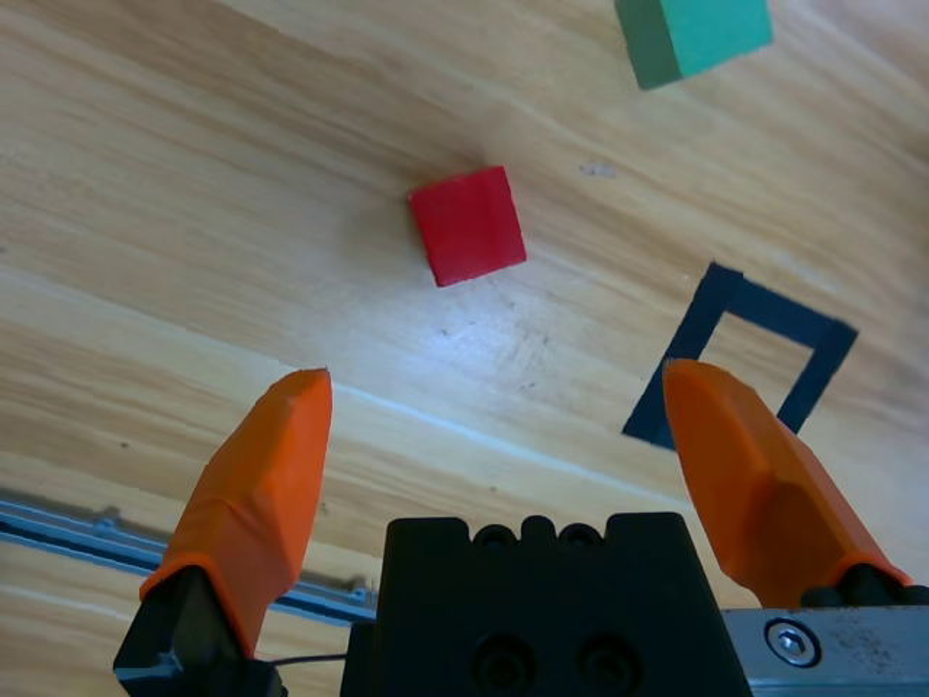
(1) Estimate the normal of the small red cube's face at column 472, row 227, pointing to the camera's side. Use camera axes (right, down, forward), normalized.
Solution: [0.10, 0.28, -0.96]
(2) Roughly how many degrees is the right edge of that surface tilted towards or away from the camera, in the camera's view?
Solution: 6° away from the camera
